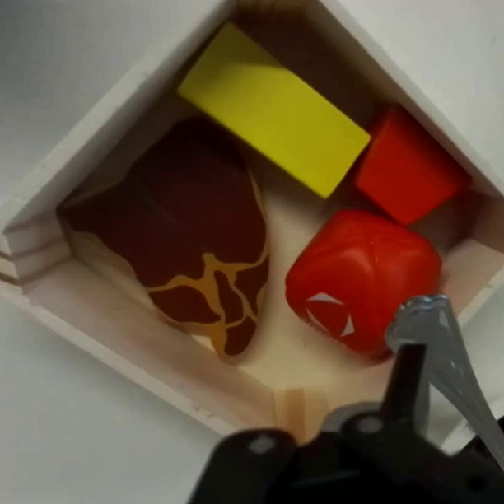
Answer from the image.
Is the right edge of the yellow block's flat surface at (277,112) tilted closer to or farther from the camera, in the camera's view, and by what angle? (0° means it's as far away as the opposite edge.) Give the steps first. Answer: Normal (right, down, forward): x=0.00, y=0.18, z=-0.98
Result: 2° farther
